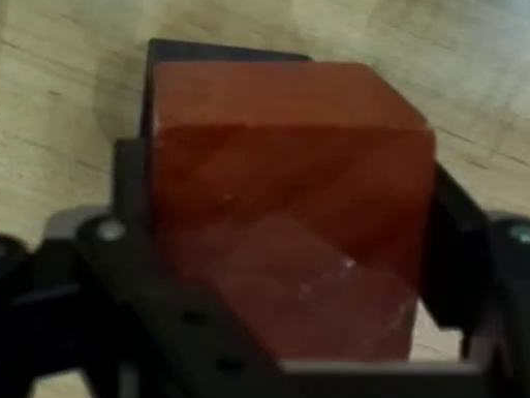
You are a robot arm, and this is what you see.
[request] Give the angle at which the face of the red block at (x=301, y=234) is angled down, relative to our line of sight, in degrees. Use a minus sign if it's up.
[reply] 22
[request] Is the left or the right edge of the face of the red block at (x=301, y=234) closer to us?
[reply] left
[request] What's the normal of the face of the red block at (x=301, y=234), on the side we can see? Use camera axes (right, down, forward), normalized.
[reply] [0.17, 0.33, -0.93]
